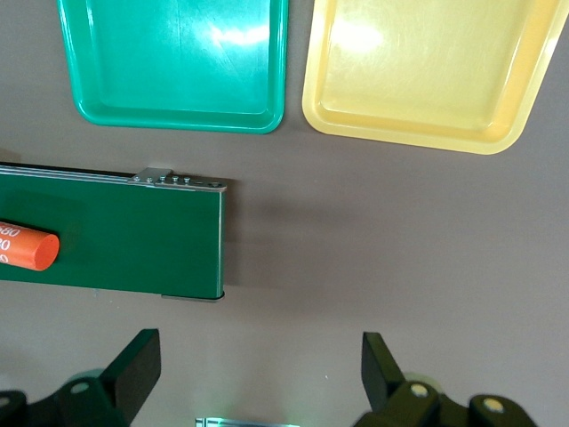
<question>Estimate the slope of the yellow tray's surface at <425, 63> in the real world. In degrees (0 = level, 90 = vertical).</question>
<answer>0°</answer>
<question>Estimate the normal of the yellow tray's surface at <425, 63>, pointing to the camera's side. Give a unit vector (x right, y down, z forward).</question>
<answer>x=-0.04, y=0.38, z=-0.93</answer>
